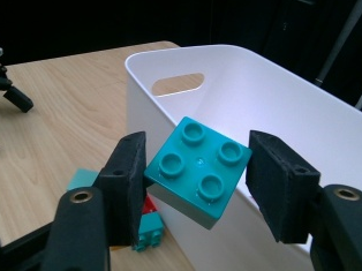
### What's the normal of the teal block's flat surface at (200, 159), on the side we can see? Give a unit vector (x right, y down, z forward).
x=0.07, y=-0.43, z=-0.90

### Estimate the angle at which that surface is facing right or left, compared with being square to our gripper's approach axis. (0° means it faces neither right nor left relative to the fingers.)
4 deg right

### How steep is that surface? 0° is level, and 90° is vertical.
25 deg

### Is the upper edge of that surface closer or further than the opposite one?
further

